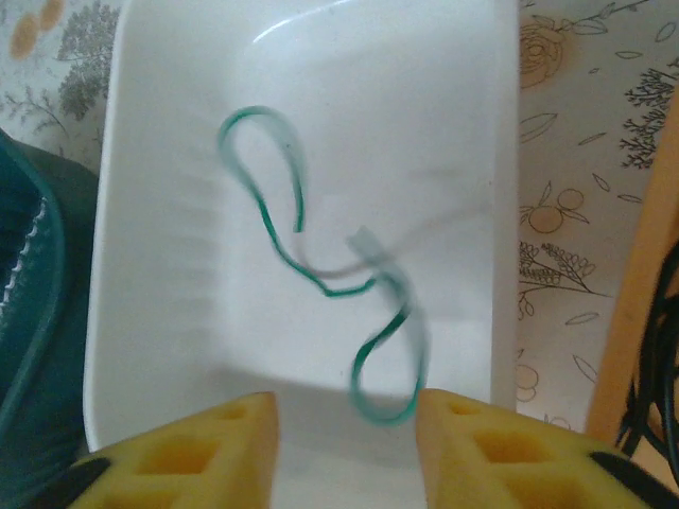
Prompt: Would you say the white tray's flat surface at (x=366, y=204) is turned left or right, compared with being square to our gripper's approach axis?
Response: left

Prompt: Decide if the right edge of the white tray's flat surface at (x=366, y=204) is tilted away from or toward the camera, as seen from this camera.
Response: toward the camera

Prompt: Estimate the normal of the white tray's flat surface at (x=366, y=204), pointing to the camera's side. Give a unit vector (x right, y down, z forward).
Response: x=-0.46, y=-0.07, z=-0.88

